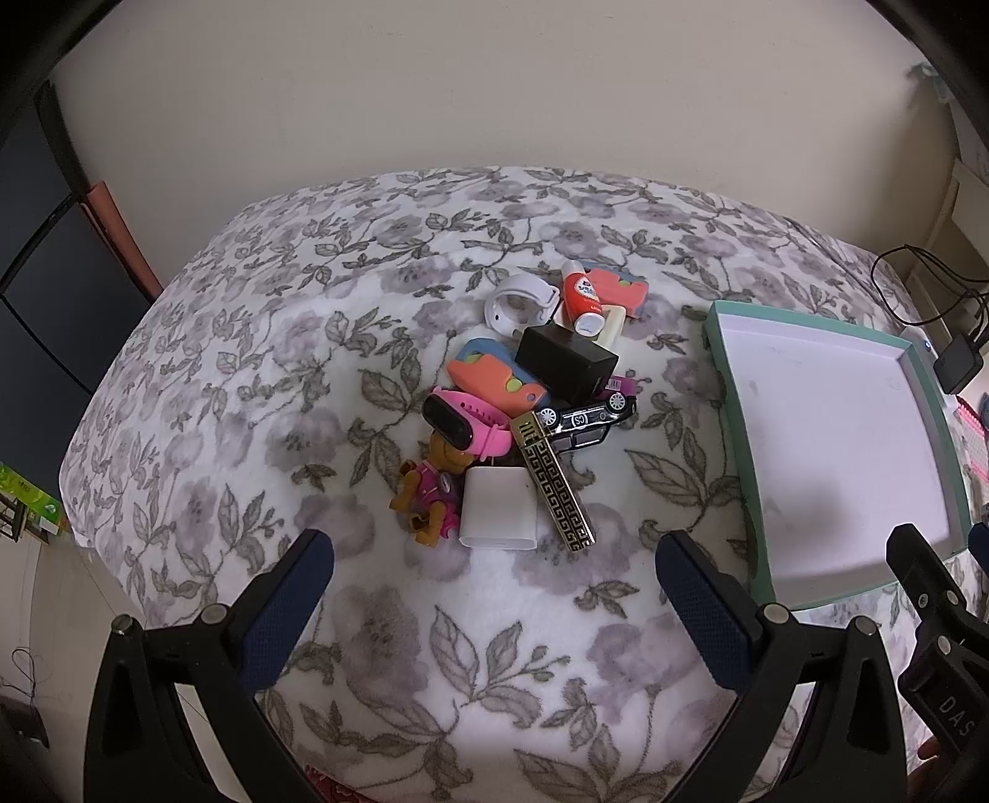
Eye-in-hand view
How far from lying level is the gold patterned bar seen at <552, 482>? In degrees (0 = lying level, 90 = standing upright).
23 degrees.

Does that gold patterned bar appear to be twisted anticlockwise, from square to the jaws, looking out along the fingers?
Yes.

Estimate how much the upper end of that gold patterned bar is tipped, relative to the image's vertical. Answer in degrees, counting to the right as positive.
-26

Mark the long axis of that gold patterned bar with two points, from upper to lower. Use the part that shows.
<519, 415> and <583, 549>

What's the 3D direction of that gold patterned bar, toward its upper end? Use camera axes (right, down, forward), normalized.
x=-0.43, y=-0.89, z=0.16

